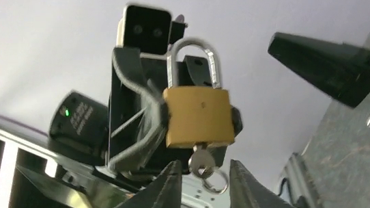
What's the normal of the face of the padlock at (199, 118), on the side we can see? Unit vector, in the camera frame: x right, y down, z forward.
x=0.27, y=-0.35, z=-0.90

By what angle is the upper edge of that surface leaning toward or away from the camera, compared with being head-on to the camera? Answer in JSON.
{"direction": "away", "degrees": 19}

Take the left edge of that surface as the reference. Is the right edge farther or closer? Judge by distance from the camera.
farther

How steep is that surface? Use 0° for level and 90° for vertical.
78 deg

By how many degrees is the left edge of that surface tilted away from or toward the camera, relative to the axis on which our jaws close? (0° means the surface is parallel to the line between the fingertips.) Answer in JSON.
{"direction": "toward", "degrees": 20}

